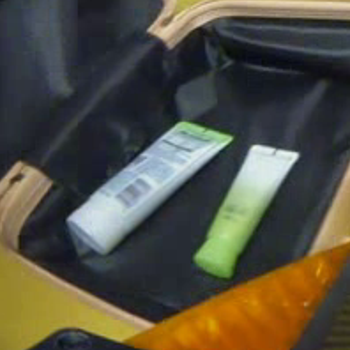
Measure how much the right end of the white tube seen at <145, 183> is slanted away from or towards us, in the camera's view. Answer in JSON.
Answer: {"direction": "away", "degrees": 14}
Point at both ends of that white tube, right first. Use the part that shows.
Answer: <217, 123> and <77, 243>
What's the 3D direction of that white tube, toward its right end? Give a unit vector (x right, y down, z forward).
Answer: x=0.70, y=-0.66, z=0.29
